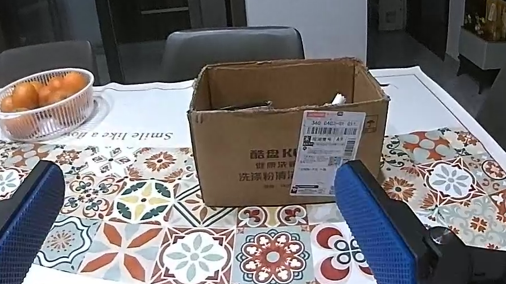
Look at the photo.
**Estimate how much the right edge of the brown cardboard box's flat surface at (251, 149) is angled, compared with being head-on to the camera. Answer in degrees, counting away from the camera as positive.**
-1

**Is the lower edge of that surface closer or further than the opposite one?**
further

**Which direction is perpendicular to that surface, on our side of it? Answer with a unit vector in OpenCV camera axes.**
x=-0.01, y=0.56, z=-0.83

